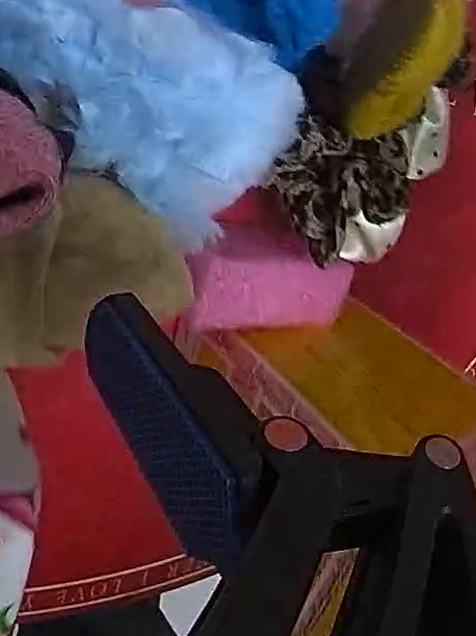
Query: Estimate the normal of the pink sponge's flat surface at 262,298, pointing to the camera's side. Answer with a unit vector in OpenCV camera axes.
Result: [0.51, 0.44, -0.74]
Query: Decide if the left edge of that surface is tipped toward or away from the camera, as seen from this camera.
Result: Toward.
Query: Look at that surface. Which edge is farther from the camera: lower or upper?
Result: Lower.
